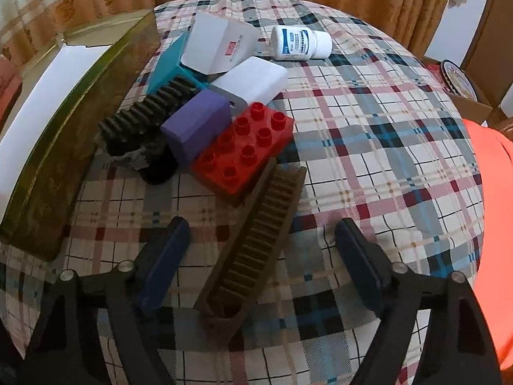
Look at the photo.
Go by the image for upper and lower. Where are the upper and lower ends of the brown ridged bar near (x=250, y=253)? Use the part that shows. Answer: (x=293, y=162) and (x=205, y=340)
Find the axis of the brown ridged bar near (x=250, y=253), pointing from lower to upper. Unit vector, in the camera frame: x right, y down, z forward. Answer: x=0.42, y=-0.81, z=0.40
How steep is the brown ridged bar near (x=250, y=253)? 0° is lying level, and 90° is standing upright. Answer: 2°
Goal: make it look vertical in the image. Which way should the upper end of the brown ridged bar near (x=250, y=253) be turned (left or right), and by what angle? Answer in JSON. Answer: {"turn": "left", "degrees": 26}
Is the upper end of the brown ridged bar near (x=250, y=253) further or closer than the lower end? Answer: further
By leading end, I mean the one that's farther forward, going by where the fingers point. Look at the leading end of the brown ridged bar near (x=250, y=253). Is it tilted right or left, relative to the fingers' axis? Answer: right
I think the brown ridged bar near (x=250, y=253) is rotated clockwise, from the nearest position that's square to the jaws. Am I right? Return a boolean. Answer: true
